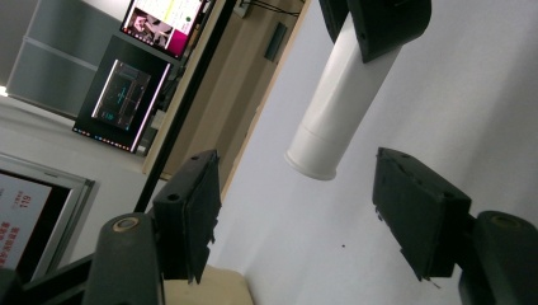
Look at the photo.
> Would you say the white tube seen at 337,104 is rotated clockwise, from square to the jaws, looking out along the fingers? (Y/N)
Y
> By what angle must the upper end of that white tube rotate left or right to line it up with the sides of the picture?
Turn it 25° left.
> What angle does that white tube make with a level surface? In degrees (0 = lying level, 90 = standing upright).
10°.
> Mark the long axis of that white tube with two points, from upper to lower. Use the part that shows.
374,23 and 304,174
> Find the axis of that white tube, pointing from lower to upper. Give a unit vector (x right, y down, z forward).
(0.34, -0.87, -0.35)
